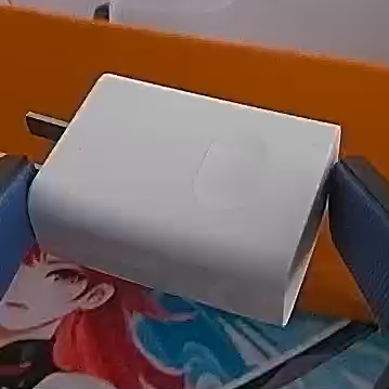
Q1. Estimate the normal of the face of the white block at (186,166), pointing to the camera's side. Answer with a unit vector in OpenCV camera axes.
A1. (-0.04, -0.61, -0.79)

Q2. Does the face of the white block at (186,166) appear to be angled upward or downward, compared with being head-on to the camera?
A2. up

